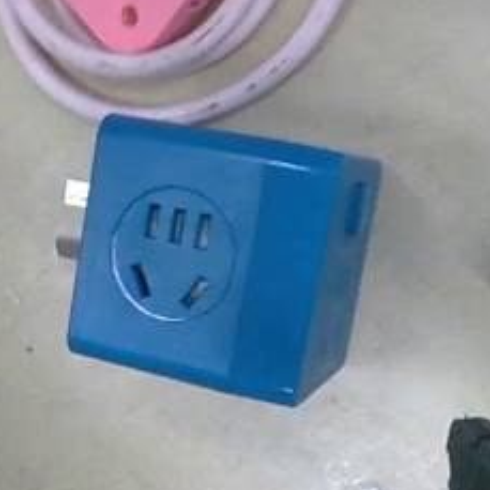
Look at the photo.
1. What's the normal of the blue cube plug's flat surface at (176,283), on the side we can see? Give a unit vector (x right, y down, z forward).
x=-0.31, y=0.05, z=-0.95
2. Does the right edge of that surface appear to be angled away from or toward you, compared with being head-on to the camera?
Toward me
